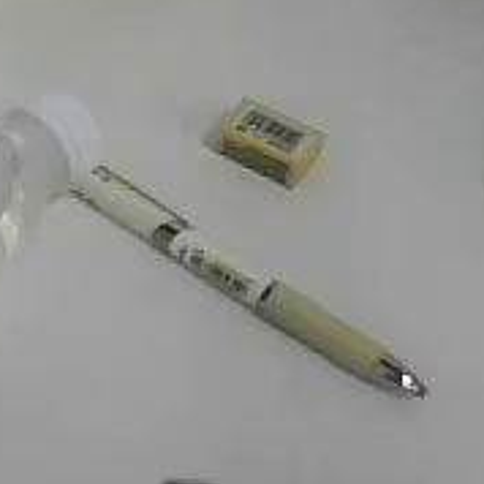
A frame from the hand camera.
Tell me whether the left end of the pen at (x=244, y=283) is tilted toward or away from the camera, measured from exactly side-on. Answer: Away from the camera.
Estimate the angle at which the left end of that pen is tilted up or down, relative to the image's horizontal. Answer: Up by 33°.
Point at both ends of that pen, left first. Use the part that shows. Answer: (x=82, y=177) and (x=421, y=398)
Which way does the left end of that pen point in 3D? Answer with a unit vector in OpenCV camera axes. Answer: x=-0.81, y=-0.54, z=0.23
